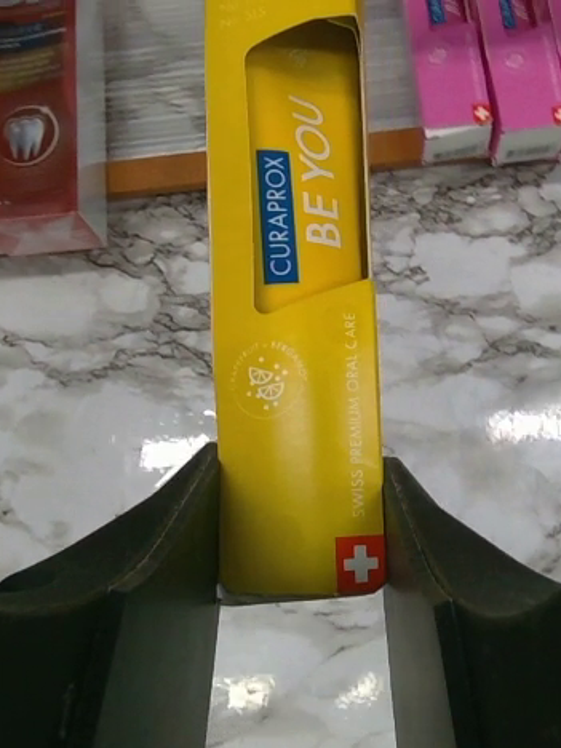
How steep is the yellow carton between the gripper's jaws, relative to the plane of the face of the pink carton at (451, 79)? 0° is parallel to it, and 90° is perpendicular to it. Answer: 0°
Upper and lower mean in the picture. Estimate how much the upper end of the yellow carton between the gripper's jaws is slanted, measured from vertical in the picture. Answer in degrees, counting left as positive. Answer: 3
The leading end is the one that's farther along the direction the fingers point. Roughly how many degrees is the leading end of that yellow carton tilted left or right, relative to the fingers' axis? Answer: left by 3°
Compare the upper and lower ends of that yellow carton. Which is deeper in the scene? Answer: the upper end
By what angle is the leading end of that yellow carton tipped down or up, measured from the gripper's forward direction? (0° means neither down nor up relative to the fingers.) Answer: up by 29°
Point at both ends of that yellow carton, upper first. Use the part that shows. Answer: (279, 0) and (306, 596)
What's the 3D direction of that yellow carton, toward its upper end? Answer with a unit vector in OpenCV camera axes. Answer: (-0.04, -0.97, 0.23)
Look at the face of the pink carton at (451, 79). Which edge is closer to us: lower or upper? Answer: the lower edge
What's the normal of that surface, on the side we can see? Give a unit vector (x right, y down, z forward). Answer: (-0.13, -0.23, -0.97)
